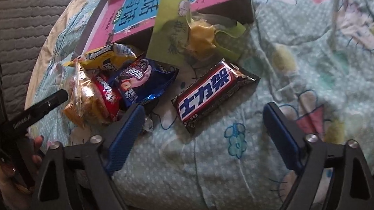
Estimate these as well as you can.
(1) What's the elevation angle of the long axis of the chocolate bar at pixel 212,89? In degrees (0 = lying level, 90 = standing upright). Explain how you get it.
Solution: Ends: right 246,62; left 177,116
Axis, left to right (right, down, forward): [0.78, -0.60, -0.16]
Up: [-0.40, -0.27, -0.88]
Result: 0 deg
